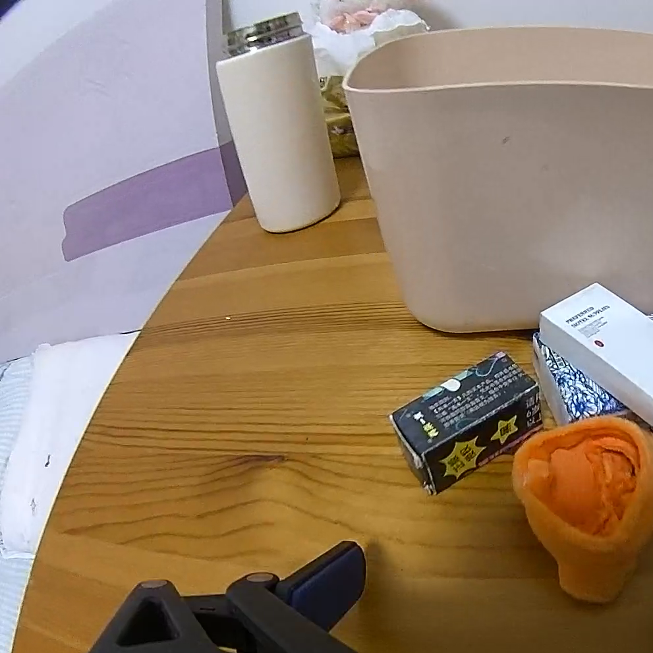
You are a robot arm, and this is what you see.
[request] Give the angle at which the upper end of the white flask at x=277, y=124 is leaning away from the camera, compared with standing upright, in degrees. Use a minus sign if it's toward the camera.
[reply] -1
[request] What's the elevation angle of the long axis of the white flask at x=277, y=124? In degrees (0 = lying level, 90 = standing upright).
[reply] 89°
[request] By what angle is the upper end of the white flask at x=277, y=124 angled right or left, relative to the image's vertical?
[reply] 12° left
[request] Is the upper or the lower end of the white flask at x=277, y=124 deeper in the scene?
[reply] the lower end
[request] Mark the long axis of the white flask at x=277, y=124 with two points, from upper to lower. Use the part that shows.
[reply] x=259, y=22 and x=302, y=227
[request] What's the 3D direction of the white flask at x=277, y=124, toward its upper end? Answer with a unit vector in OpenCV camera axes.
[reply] [-0.27, -0.75, -0.60]
